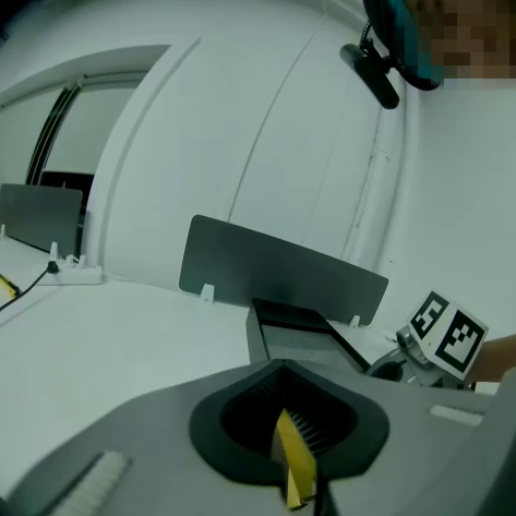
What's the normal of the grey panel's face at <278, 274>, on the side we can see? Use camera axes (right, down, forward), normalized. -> (0.11, 0.16, -0.98)
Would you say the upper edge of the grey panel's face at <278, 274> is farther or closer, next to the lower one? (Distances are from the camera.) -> closer
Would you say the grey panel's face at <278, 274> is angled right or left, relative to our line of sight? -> right
